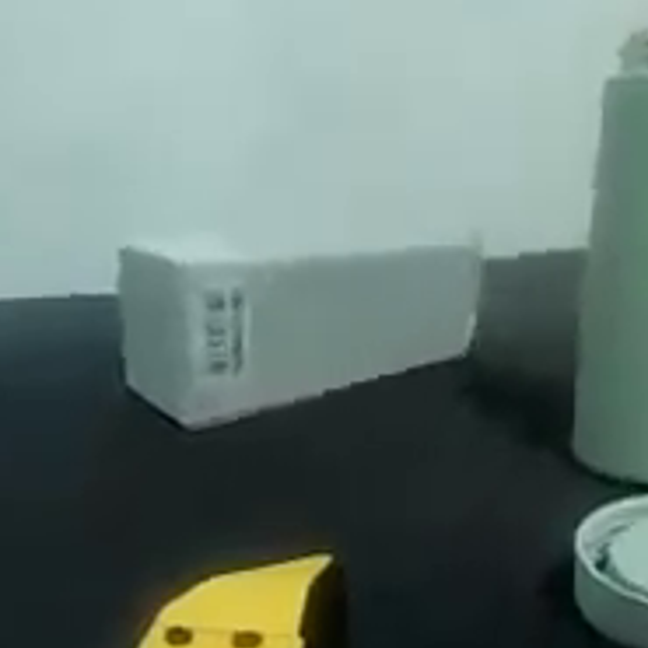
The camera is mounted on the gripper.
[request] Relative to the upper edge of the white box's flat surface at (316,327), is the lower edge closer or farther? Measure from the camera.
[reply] Farther
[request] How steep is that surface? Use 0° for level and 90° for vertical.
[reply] 89°
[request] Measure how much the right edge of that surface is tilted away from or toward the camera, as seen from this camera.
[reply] 40° away from the camera
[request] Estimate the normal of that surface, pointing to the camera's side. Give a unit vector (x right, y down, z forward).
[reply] x=0.63, y=0.21, z=-0.75
